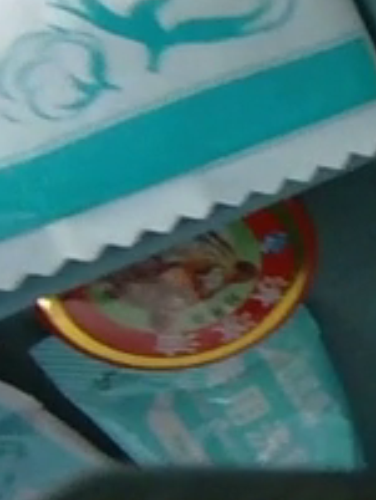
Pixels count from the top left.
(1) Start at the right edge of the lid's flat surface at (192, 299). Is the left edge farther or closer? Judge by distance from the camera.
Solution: Closer.
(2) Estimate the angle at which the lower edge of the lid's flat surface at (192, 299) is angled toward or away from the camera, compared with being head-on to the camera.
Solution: Away by 30°.
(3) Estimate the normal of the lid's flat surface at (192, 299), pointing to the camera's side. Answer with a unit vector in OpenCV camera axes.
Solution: (0.14, 0.47, -0.87)
